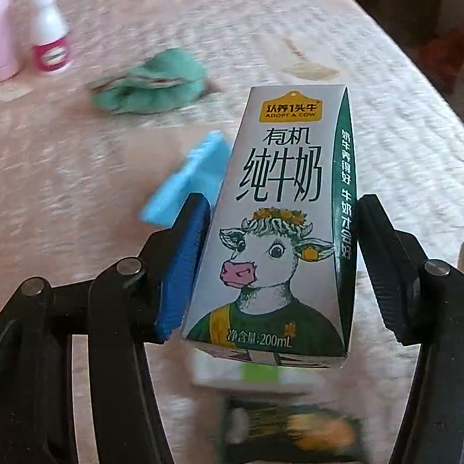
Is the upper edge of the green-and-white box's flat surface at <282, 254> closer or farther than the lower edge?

farther

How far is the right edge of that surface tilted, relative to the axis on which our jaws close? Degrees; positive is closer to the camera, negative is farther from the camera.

7

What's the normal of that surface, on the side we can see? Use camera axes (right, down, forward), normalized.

x=-0.22, y=-0.48, z=-0.85

